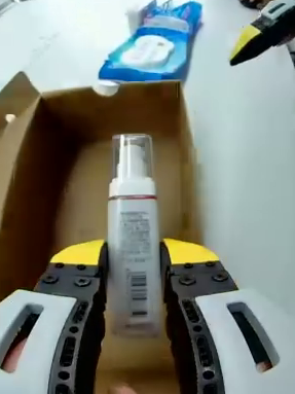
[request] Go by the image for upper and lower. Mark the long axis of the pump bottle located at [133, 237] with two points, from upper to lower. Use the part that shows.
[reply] [133, 134] and [134, 337]
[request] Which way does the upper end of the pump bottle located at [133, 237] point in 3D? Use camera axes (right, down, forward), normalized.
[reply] (-0.03, -0.96, 0.29)
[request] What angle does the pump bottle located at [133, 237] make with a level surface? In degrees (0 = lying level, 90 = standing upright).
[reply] 3°
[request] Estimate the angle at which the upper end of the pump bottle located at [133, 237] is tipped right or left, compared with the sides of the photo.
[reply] 0°
